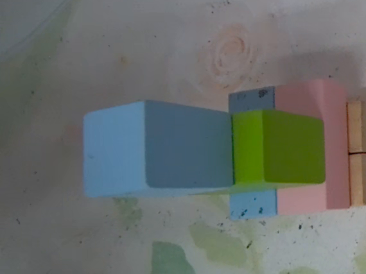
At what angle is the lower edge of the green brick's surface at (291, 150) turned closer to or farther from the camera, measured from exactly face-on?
Closer by 8 degrees.

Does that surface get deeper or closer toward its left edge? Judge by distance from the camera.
Closer.

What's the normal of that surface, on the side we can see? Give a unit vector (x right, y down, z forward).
(0.56, -0.11, -0.82)

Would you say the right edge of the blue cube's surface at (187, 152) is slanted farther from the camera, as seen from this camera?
Yes.

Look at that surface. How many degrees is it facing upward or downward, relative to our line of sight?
Up by 7 degrees.

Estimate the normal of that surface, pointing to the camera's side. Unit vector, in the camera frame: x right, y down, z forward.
(0.56, -0.11, -0.82)

